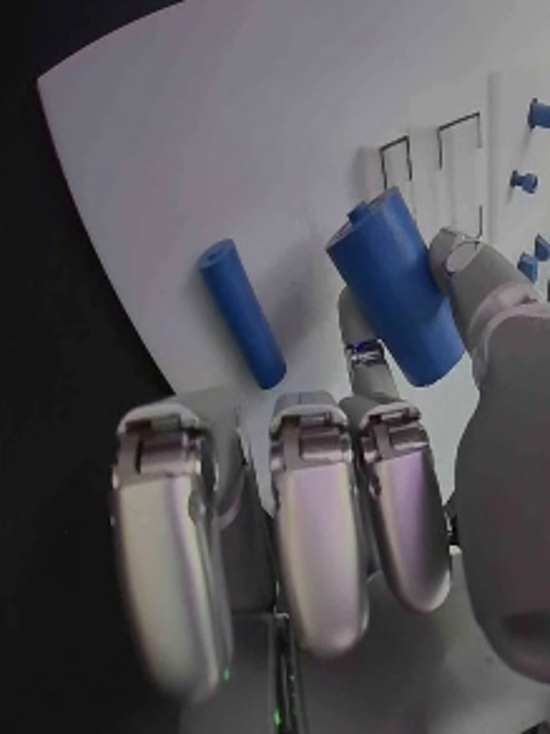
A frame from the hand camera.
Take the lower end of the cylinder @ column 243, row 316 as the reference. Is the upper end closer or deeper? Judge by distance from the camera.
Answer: closer
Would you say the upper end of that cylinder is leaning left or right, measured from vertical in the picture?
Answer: left
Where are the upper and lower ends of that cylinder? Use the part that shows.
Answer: column 212, row 247 and column 277, row 382
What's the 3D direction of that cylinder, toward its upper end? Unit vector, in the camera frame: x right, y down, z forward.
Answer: [-0.44, -0.67, -0.59]
